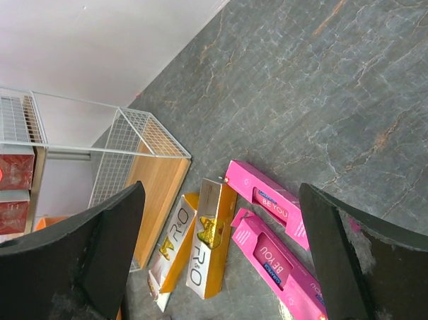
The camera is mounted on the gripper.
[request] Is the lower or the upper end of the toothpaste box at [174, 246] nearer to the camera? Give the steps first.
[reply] Ends: upper [193, 192]; lower [153, 308]
Axis, lower to upper (right, down, forward): [0.31, -0.88, -0.37]
Result: upper
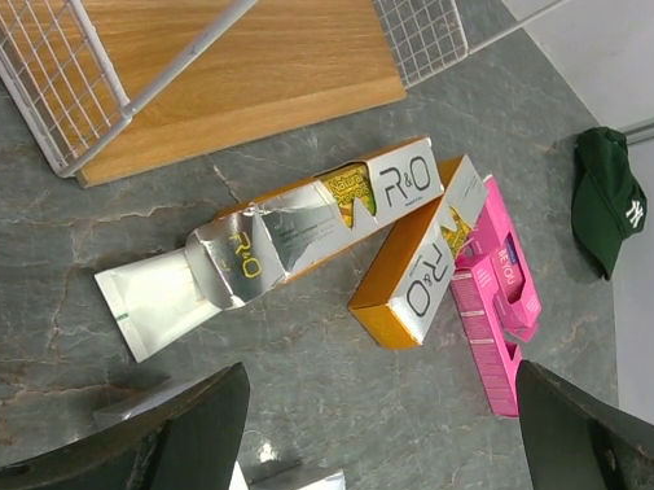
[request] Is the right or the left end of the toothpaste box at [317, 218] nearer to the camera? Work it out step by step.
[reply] Ends: left [195, 280]; right [437, 157]
Axis, right to left (right, down, forward): [-0.64, 0.37, -0.67]
Result: left
